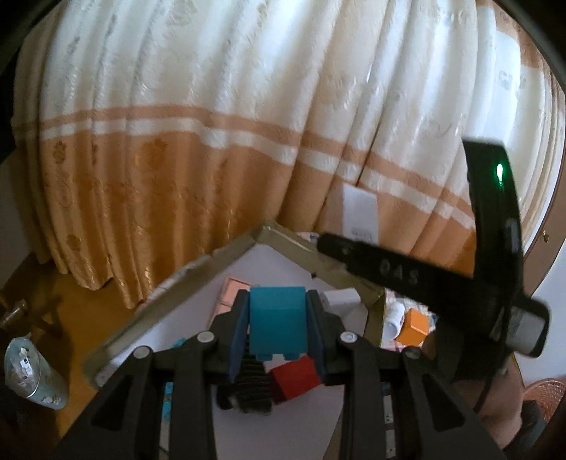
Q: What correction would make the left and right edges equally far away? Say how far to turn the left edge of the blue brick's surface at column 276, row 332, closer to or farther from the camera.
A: Turn it 3° closer to the camera
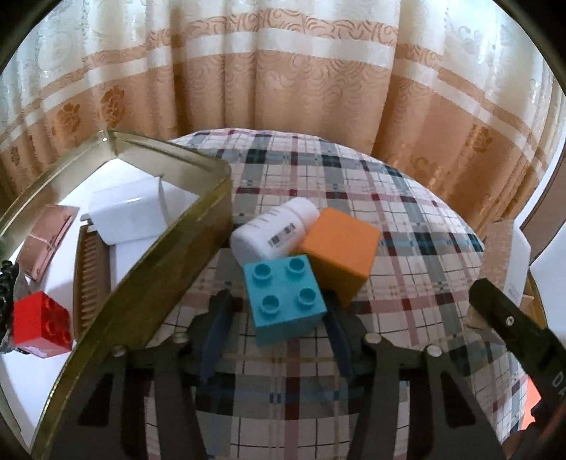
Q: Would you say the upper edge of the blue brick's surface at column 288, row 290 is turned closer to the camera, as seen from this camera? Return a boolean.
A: False
